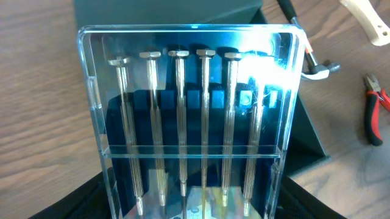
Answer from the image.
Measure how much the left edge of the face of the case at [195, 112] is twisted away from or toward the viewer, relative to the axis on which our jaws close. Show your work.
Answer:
Normal (right, down, forward): x=-0.02, y=0.35, z=-0.94
Line between the fingertips: x=1.00, y=0.01, z=-0.01
Result: 1 deg away
